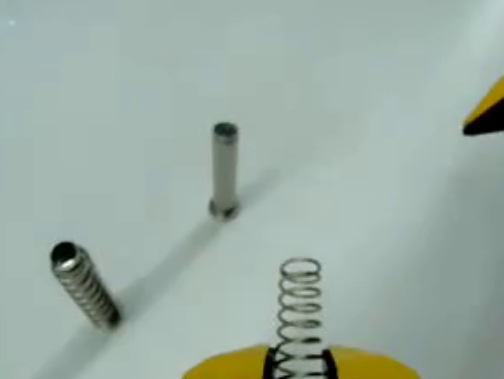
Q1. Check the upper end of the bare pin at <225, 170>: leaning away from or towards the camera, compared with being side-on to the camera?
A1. towards the camera

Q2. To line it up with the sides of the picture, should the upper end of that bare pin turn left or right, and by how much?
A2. turn it 1 degree left

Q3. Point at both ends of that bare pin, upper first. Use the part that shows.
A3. <226, 123> and <224, 217>

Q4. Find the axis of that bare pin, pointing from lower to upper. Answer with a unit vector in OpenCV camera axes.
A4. [0.07, -0.63, -0.78]

